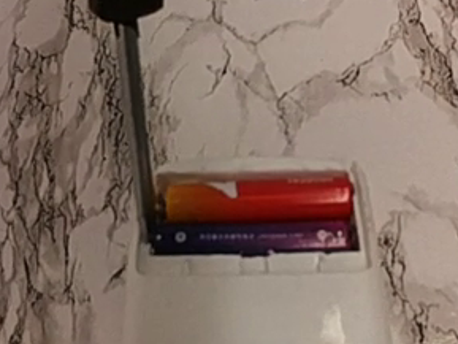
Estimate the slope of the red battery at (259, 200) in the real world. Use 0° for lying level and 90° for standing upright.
17 degrees

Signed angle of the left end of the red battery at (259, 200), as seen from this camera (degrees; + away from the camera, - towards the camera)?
-3

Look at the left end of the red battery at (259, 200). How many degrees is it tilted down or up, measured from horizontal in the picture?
down by 3 degrees

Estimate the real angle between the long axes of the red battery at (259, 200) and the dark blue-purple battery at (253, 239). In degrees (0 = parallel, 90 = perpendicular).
2 degrees

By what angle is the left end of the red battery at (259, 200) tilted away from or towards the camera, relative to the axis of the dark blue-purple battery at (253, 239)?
away by 1 degree

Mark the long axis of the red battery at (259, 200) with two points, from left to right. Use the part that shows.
(165, 205) and (353, 195)

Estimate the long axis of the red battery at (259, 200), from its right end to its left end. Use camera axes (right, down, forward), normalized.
[-1.00, 0.05, 0.00]

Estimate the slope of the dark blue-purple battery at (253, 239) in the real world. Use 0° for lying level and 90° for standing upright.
19 degrees

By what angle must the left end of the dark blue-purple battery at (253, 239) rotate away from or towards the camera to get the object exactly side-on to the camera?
turn it away from the camera by 4 degrees

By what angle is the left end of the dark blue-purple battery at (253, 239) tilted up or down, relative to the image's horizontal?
down by 2 degrees

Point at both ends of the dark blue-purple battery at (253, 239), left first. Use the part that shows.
(151, 242) and (355, 234)

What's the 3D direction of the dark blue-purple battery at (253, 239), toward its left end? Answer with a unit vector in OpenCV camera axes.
[-1.00, 0.03, -0.02]

